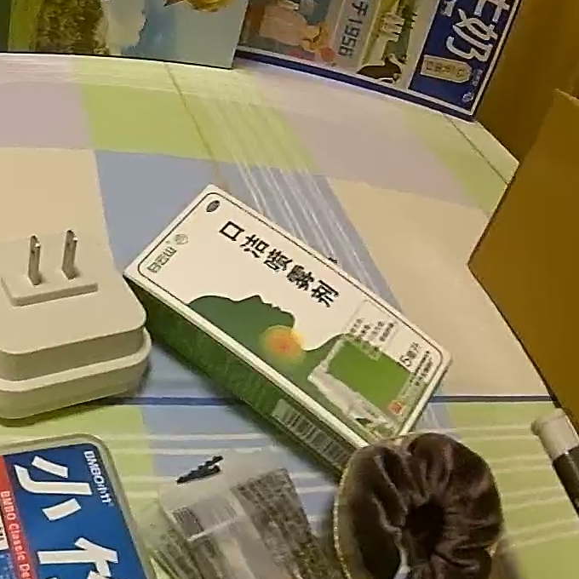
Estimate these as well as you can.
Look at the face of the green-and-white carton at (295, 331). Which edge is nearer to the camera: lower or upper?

The lower edge

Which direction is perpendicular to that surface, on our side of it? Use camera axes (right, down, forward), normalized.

(0.22, -0.52, -0.82)

